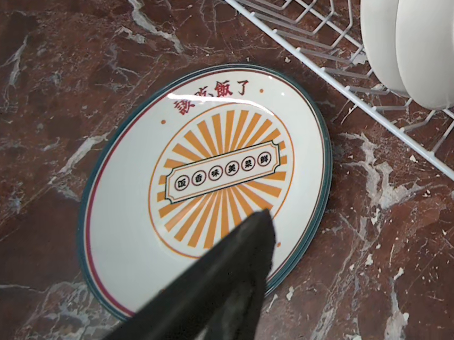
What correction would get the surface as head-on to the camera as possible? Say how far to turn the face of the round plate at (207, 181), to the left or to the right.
Turn it to the right by 26°
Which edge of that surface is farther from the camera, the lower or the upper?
The upper edge
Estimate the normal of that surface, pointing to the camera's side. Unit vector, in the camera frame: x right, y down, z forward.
[-0.40, -0.16, -0.90]
